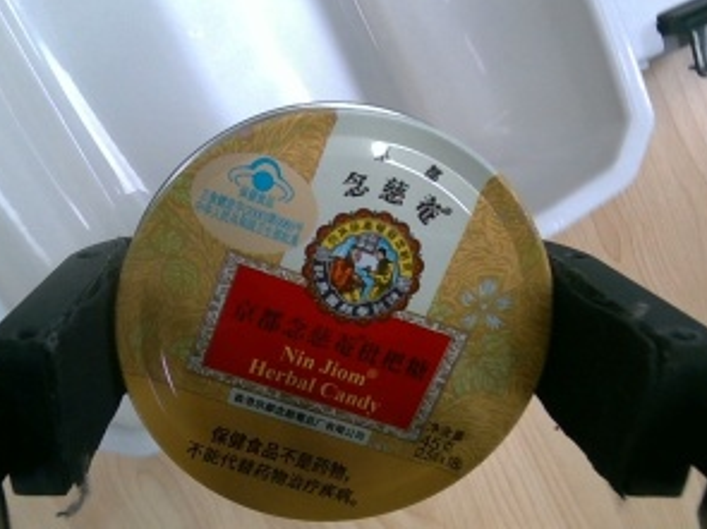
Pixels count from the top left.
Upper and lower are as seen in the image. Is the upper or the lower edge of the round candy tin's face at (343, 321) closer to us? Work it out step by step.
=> Normal (right, down, forward): x=0.17, y=0.25, z=-0.95
Result: Upper.
